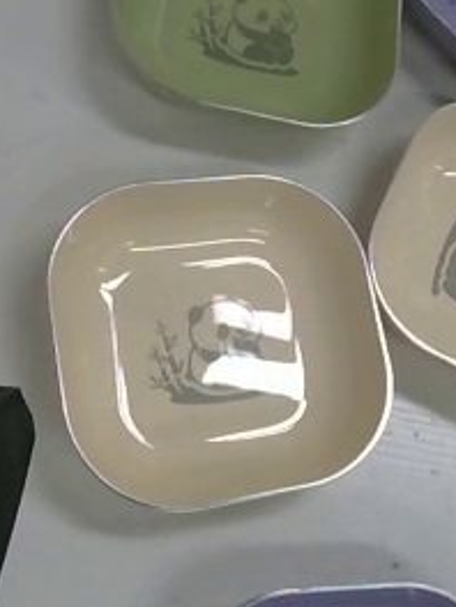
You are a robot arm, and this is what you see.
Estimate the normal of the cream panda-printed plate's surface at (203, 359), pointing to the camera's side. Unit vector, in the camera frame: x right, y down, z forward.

(0.20, -0.28, -0.94)

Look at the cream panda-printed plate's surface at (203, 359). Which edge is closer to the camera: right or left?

The left edge

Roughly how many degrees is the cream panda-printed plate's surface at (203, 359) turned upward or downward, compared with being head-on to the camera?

Upward by 13°

